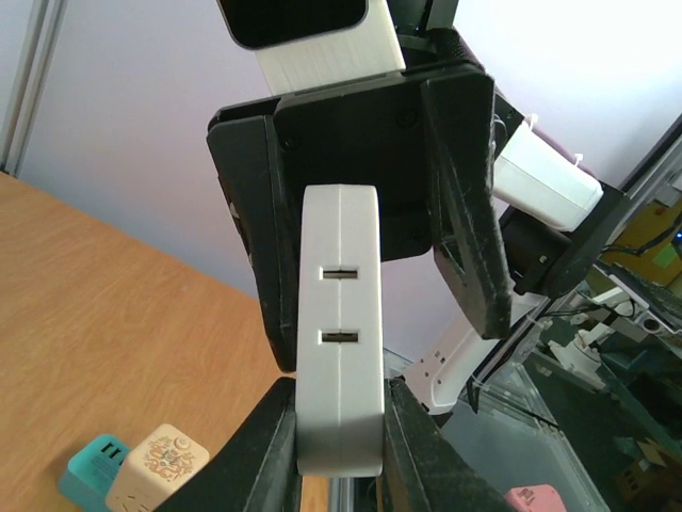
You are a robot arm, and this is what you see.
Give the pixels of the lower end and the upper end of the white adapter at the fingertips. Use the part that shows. (338,477) and (339,185)
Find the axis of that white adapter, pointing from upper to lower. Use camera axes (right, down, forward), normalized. (0.00, 0.90, -0.43)
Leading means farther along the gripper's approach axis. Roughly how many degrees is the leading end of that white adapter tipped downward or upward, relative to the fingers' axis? upward by 38°
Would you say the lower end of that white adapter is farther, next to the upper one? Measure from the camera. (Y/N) N
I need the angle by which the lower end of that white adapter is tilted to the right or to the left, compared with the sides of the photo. 0°
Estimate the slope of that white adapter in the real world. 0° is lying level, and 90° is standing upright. 35°
